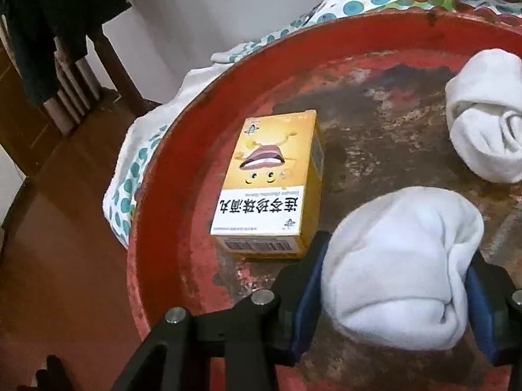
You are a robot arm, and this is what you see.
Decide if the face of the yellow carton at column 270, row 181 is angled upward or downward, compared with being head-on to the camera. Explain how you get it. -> Normal (right, down, forward): x=-0.37, y=-0.54, z=-0.75
Result: up
